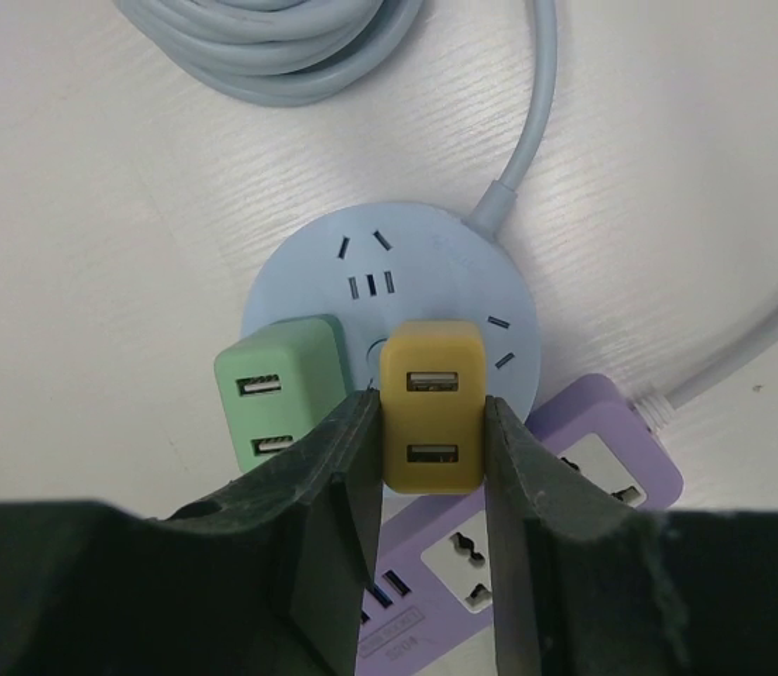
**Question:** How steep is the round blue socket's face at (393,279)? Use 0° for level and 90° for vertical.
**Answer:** 2 degrees.

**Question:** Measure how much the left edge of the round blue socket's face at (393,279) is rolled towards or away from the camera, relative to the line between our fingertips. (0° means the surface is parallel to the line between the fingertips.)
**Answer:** Away by 3 degrees.

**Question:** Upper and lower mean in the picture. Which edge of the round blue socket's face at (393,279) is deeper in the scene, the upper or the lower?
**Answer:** Lower.

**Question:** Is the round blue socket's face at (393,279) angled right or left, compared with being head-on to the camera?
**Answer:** Left.

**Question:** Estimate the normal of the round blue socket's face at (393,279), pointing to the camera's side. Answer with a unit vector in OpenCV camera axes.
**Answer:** x=-0.17, y=0.25, z=-0.95

